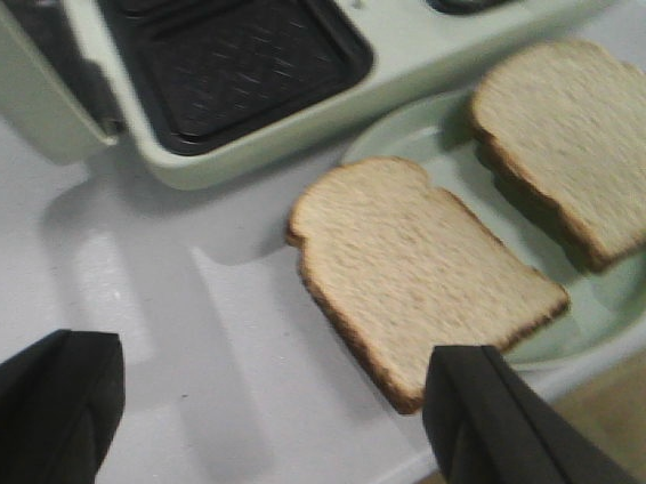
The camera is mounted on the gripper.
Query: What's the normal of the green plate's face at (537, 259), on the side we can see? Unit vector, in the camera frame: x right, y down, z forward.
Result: x=-0.06, y=-0.49, z=-0.87
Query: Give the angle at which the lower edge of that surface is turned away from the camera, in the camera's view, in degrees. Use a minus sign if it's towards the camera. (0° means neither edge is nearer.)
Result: -28
